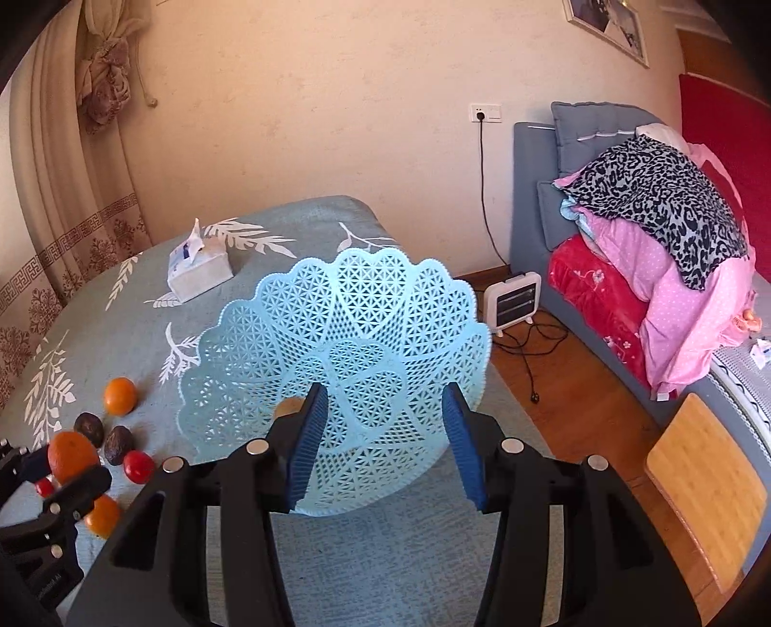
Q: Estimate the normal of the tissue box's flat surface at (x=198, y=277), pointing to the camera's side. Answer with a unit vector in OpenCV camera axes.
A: (0.57, 0.43, -0.70)
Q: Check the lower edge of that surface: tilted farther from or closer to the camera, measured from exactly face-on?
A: farther
